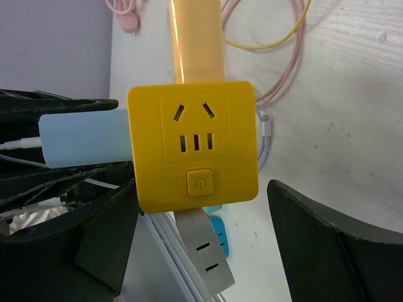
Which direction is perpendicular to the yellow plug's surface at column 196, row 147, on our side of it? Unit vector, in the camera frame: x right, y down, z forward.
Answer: (0.12, 0.15, -0.98)
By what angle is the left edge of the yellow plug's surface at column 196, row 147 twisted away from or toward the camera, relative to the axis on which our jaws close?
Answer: Toward the camera by 8 degrees.
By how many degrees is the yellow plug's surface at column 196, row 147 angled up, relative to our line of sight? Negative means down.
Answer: -8
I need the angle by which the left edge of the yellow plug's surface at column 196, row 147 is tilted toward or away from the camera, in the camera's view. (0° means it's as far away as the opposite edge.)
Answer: Toward the camera by 6 degrees.
